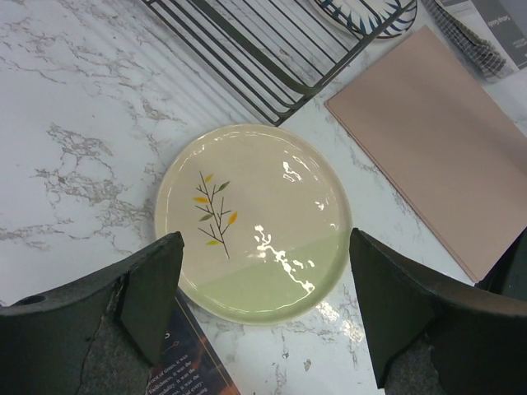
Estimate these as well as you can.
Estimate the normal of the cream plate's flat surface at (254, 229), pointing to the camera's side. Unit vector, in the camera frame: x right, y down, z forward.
[0.28, -0.27, -0.92]
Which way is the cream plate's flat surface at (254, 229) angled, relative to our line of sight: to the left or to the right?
Right.
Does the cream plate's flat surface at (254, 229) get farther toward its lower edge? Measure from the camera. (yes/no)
No.
